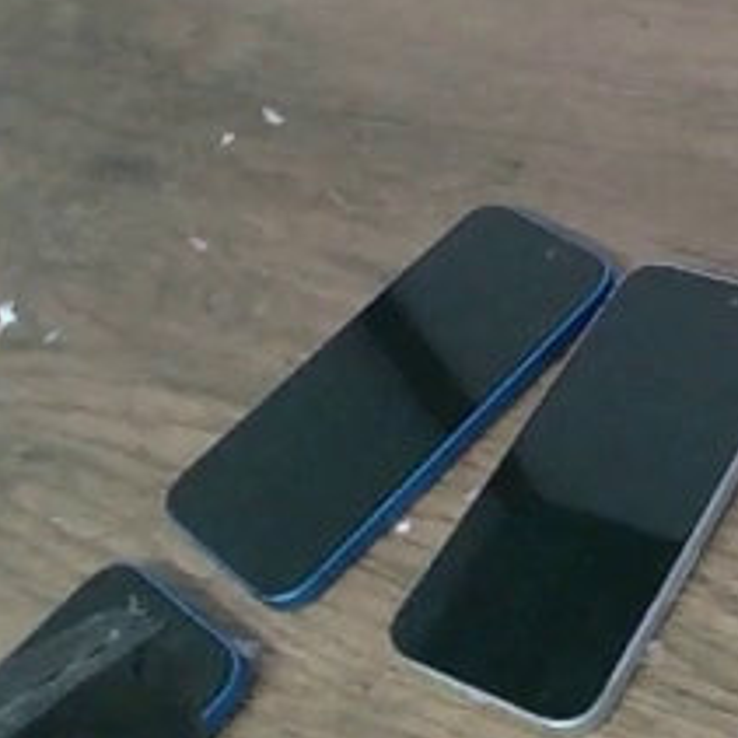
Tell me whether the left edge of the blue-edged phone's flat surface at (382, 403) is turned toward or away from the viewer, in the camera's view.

away

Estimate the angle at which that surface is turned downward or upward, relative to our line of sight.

39° up

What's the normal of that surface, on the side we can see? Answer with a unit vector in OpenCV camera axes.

x=-0.40, y=-0.60, z=-0.69

